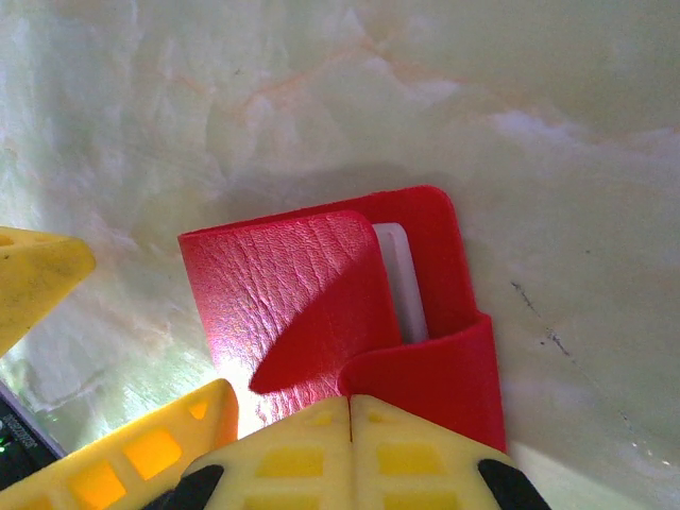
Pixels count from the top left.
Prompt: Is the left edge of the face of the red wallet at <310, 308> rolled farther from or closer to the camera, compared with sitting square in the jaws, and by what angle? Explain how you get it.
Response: Normal (right, down, forward): [-0.55, 0.25, -0.80]
Line between the fingertips: [1.00, -0.03, -0.02]
Result: 33° farther.

